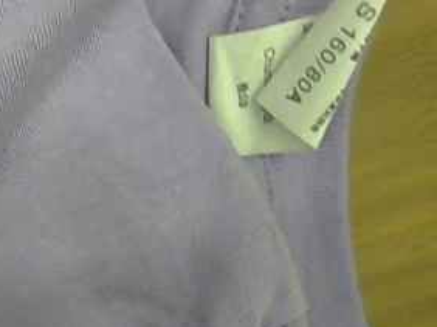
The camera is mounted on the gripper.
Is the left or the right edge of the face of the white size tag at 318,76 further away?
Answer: Right.
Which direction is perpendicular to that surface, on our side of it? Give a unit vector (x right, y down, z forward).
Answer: [0.32, 0.01, -0.95]
